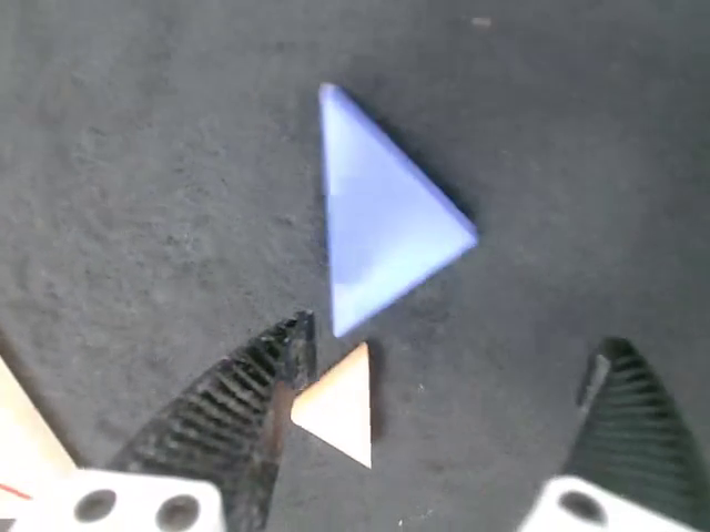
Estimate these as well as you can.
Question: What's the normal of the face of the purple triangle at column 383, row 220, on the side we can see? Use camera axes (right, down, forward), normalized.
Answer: [-0.05, 0.52, -0.85]

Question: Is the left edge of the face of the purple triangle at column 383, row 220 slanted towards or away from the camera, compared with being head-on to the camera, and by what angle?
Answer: 0°

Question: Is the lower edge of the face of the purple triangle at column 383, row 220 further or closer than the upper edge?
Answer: further

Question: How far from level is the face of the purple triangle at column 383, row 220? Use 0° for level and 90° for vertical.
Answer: 2°

